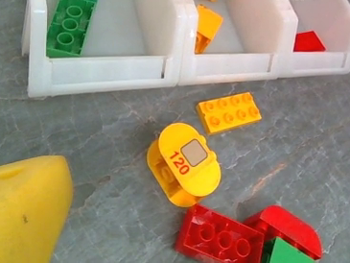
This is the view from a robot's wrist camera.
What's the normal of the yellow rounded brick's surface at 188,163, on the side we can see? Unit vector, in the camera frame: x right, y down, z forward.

x=0.32, y=-0.40, z=-0.86

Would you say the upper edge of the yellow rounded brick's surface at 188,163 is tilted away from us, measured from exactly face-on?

Yep

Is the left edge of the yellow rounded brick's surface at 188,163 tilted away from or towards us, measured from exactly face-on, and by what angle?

22° towards

